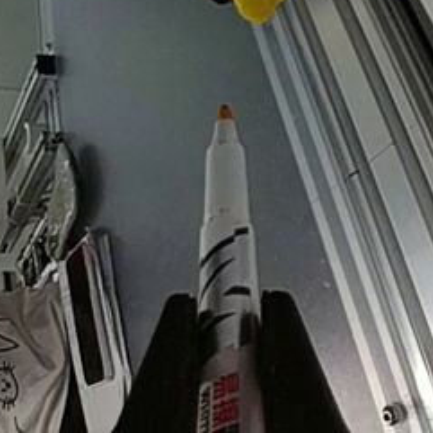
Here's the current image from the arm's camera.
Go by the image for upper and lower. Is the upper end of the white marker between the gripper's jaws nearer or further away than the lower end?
Further away

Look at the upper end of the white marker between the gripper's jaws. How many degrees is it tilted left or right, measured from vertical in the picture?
0 degrees

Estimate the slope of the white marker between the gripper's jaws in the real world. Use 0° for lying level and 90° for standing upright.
22 degrees

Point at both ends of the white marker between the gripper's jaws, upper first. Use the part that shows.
<228, 106> and <230, 432>

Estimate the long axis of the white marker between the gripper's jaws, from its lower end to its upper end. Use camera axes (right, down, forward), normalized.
x=0.01, y=-0.74, z=0.67

